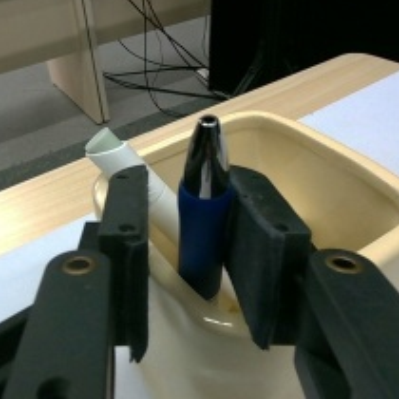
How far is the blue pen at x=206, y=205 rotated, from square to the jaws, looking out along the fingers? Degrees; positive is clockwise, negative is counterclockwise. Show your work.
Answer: Ends: lower x=201, y=298; upper x=210, y=115
Axis, upper to lower (right, down, forward): x=-0.04, y=0.92, z=0.39
Fingers: x=-0.11, y=-0.36, z=0.92
Result: 0
